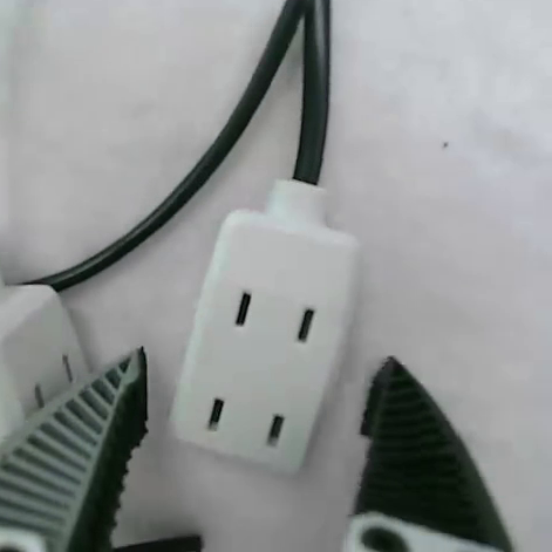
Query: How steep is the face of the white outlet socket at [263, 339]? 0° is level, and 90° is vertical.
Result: 3 degrees
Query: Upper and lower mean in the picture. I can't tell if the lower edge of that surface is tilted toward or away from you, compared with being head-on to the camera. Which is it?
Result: away
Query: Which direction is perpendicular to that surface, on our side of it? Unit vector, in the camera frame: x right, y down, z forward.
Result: [0.01, 0.22, -0.97]
